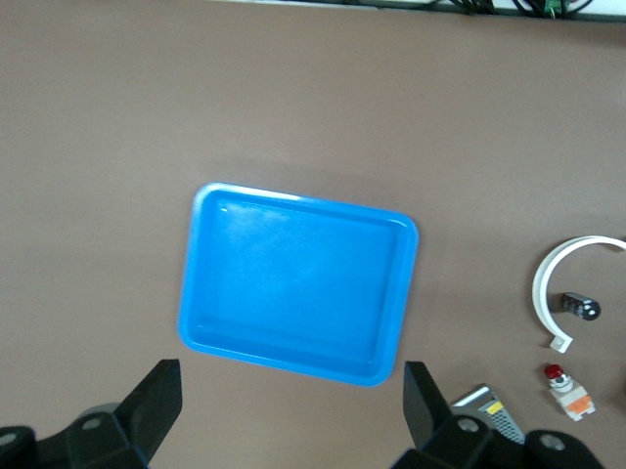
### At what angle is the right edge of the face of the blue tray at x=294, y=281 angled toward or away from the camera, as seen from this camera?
8 degrees toward the camera

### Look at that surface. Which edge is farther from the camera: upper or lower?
the lower edge

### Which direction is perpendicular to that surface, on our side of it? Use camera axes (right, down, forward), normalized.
[-0.09, 0.07, -0.99]

